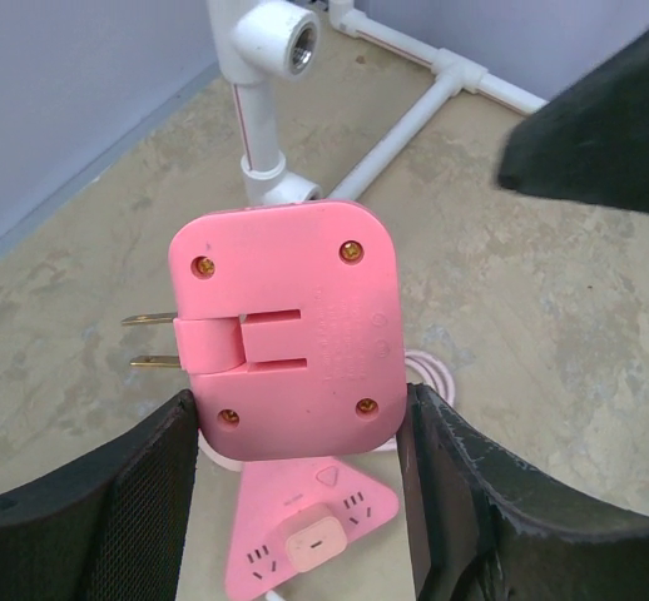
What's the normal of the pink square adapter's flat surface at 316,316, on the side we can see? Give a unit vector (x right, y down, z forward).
(-0.05, 0.23, -0.97)
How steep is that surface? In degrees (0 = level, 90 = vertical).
41°
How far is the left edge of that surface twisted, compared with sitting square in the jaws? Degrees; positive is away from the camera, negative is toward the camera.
2
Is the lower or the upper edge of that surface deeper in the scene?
Lower
